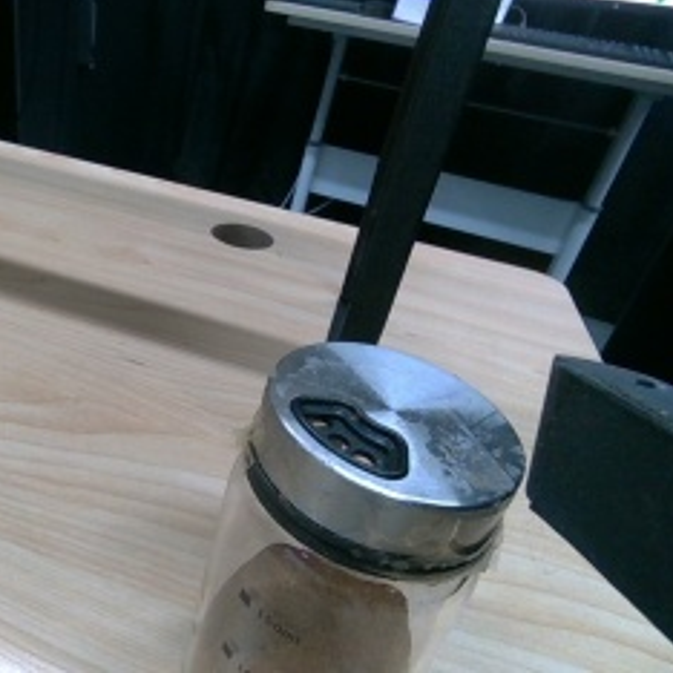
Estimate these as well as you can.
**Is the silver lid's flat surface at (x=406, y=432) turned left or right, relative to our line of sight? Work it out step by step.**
Normal (right, down, forward): x=0.27, y=-0.82, z=-0.50
Result: Right

